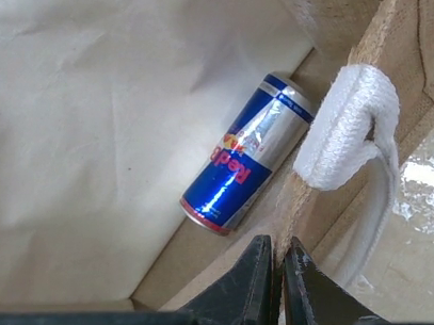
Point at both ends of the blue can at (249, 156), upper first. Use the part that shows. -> (297, 85) and (202, 226)
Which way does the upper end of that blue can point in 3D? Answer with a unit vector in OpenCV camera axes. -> (0.55, -0.83, -0.08)
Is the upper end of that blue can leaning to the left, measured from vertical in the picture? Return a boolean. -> False
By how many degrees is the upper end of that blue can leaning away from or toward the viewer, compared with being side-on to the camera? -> 2 deg toward.
